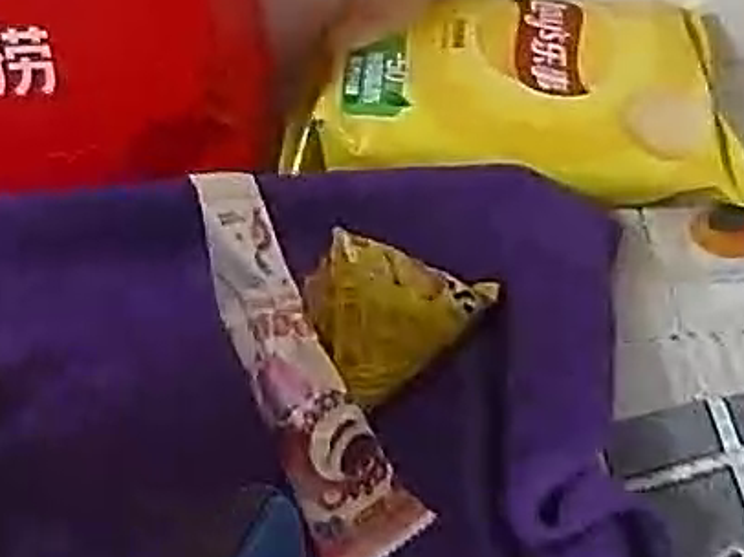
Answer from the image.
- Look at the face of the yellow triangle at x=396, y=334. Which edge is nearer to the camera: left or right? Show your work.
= Normal (right, down, forward): [0.69, 0.17, -0.71]
Result: left
